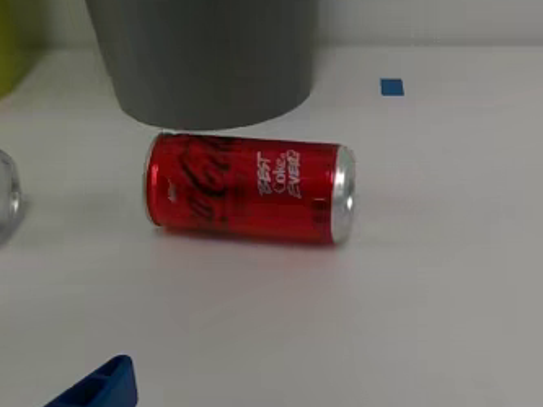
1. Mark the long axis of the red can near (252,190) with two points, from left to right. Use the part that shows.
(144,175) and (354,203)
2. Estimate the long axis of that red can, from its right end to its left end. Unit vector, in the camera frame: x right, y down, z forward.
[-0.96, -0.14, 0.23]
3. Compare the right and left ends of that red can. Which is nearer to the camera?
the right end
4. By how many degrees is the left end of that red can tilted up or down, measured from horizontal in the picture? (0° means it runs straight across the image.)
up by 8 degrees
